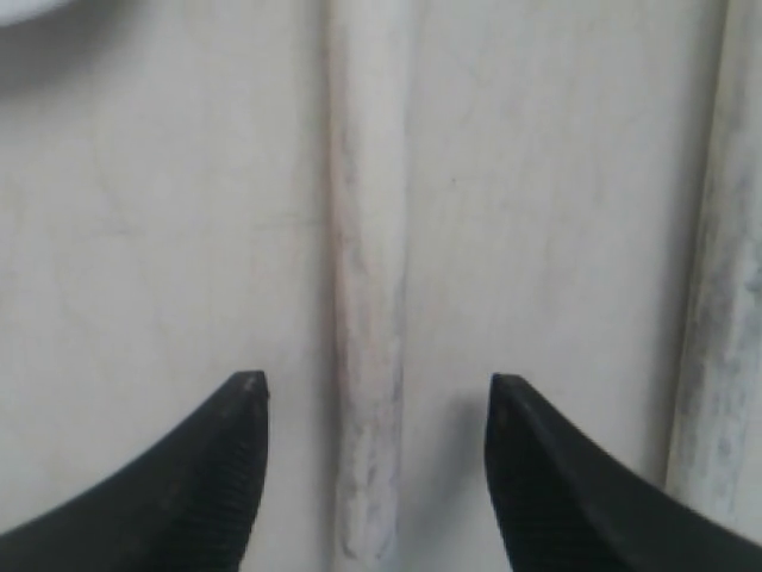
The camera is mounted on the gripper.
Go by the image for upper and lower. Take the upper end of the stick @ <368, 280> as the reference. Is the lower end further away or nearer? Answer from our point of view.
Further away.
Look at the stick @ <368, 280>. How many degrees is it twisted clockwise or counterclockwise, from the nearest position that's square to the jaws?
0°.
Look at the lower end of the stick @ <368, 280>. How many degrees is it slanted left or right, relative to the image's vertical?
0°.
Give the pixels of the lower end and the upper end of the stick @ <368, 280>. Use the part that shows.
<369, 571> and <367, 0>
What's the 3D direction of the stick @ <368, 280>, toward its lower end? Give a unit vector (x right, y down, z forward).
[0.00, 0.95, 0.31]
